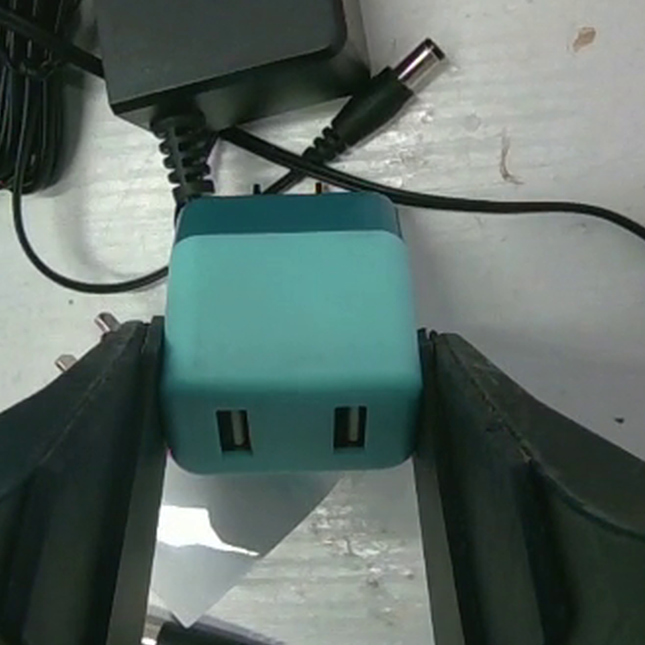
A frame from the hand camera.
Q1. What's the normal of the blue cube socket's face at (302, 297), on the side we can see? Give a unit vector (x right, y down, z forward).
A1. x=-0.01, y=-0.65, z=-0.76

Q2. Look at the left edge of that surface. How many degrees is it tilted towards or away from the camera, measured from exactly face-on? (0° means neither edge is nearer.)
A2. away by 2 degrees

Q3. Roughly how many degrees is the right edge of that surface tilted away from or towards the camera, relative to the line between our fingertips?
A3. towards by 2 degrees

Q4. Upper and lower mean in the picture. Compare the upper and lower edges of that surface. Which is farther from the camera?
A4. upper

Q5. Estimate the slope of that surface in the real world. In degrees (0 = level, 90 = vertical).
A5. 48 degrees

